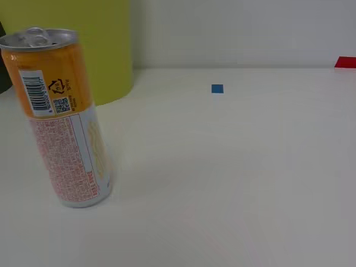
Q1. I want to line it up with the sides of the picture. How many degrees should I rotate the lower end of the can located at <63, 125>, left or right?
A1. Turn it 18 deg left.

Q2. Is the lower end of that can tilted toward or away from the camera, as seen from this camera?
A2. Away.

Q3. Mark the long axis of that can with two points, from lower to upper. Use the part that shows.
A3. <89, 205> and <32, 28>

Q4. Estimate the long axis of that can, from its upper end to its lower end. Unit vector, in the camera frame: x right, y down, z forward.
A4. [0.03, 0.86, 0.50]

